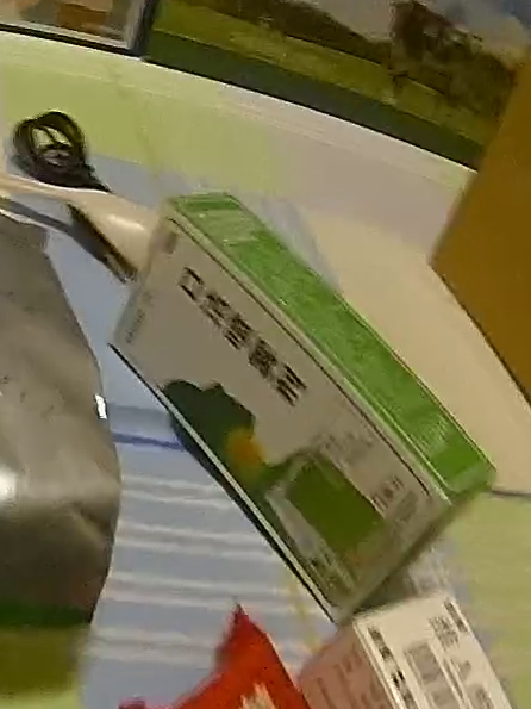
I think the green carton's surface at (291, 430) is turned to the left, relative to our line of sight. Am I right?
yes
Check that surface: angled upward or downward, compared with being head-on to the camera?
down
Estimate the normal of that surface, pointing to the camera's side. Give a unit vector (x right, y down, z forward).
(-0.61, 0.15, -0.78)
